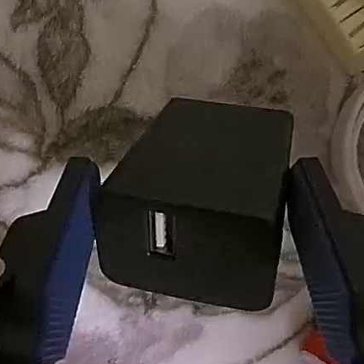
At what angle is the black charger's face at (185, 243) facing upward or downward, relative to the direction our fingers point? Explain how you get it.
Normal (right, down, forward): (-0.28, 0.58, -0.77)
Fingers: (0.00, -0.52, 0.86)
Result: 6° down.
